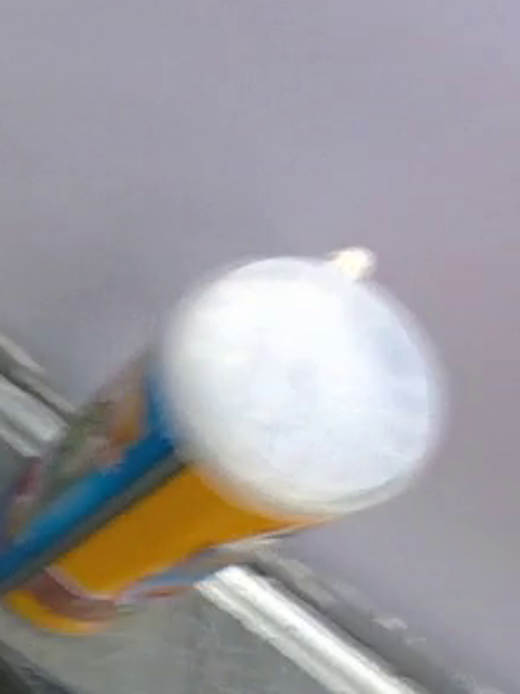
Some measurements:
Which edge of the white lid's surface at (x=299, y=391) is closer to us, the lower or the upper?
lower
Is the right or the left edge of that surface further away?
right
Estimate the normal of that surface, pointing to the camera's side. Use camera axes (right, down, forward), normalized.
[0.49, -0.46, -0.74]
